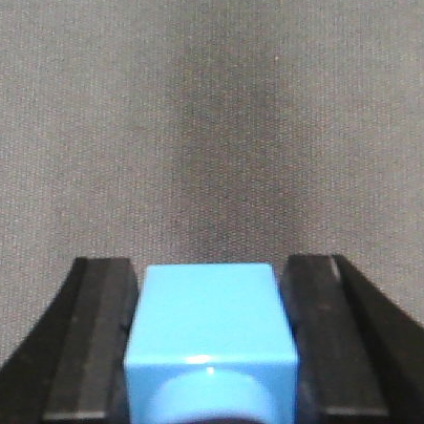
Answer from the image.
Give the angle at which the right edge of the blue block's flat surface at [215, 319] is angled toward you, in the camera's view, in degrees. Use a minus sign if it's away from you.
1
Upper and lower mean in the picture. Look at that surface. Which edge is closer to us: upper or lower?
Lower.
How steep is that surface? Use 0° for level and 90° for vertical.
64°.
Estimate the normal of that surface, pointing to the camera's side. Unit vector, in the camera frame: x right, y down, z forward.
(-0.02, -0.91, -0.42)
